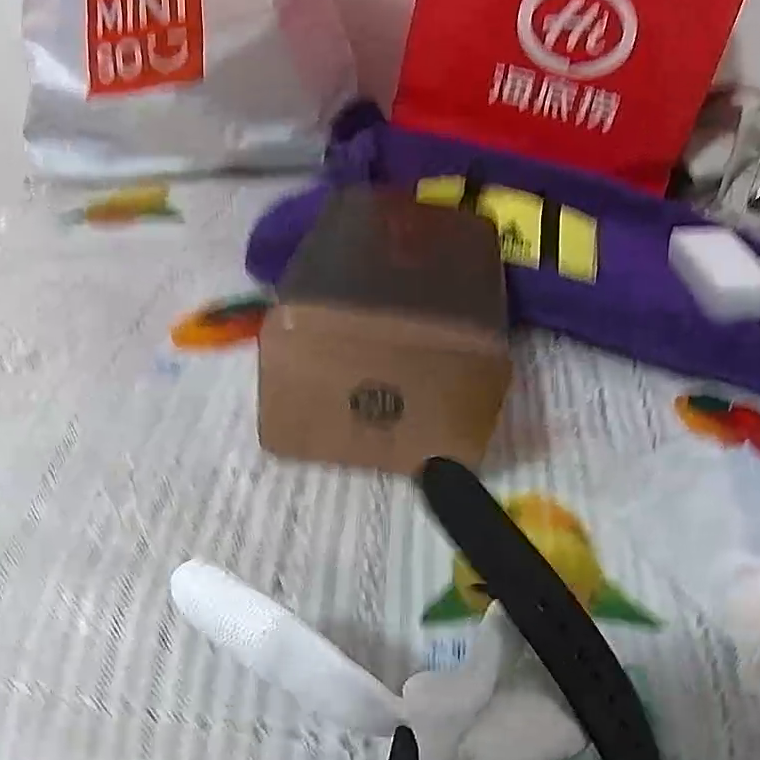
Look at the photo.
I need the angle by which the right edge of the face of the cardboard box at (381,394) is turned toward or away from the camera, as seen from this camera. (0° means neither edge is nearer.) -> 5 degrees toward
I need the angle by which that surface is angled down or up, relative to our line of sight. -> 36 degrees down
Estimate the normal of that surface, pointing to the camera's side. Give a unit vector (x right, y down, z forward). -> (-0.08, 0.57, -0.82)
